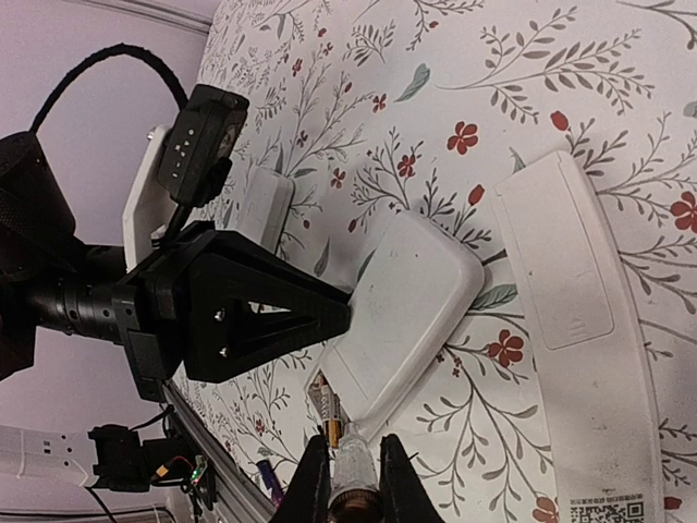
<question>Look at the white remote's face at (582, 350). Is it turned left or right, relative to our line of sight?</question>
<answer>Left</answer>
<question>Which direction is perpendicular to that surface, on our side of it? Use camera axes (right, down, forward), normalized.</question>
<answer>[-0.78, -0.06, -0.62]</answer>
